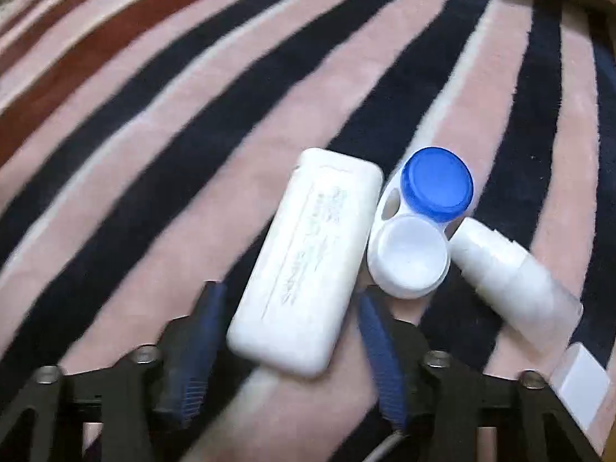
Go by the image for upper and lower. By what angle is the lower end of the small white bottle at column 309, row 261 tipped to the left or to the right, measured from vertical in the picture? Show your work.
Ends: lower column 267, row 366; upper column 348, row 154
Result: 21 deg to the left.
